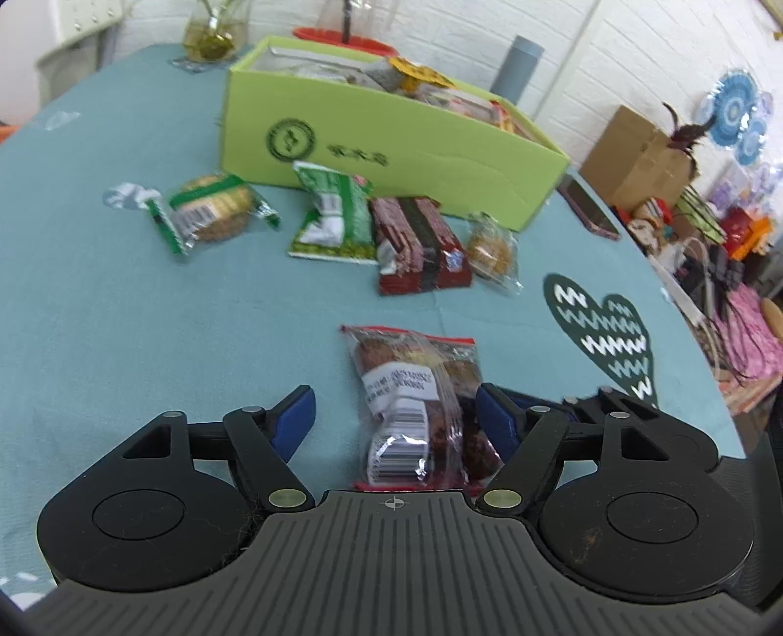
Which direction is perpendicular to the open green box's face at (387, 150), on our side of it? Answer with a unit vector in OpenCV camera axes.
(0.14, 0.79, -0.60)

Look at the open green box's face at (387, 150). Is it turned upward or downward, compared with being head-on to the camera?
down

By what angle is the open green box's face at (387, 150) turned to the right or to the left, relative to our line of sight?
8° right

